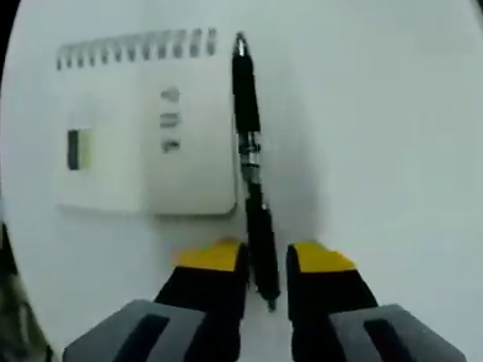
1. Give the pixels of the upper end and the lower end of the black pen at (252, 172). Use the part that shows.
(239, 33) and (270, 310)
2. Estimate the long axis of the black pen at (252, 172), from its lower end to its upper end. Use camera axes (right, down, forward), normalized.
x=-0.11, y=-0.99, z=-0.10
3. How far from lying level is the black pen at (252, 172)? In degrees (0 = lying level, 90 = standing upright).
2 degrees
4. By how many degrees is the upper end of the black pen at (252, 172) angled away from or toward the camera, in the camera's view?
6 degrees toward
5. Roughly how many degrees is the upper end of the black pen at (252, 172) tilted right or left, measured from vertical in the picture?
7 degrees left
